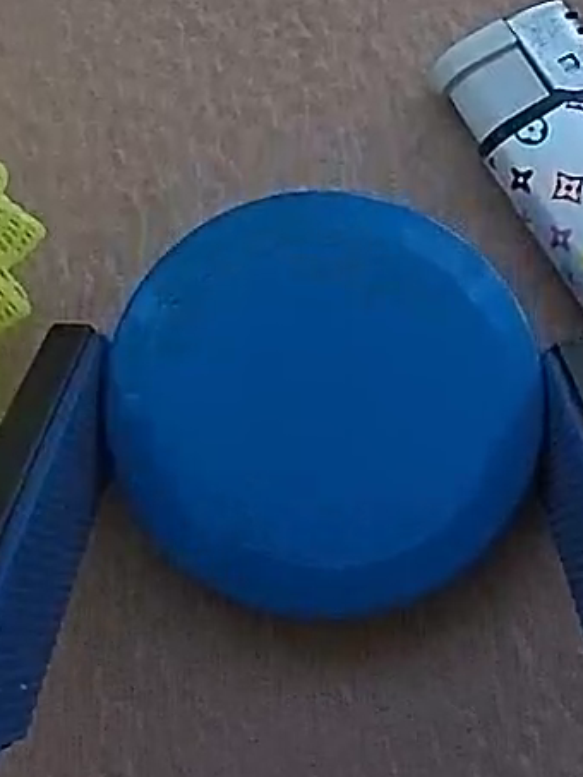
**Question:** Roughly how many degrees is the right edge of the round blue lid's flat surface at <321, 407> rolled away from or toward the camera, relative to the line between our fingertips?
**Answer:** 1° toward

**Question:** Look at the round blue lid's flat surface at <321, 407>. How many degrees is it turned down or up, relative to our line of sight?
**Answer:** 3° up

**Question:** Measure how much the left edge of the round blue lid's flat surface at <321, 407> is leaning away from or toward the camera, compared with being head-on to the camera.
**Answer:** 1° away

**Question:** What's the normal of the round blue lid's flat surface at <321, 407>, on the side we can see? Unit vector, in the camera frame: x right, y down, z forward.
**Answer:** (-0.04, -0.06, -1.00)

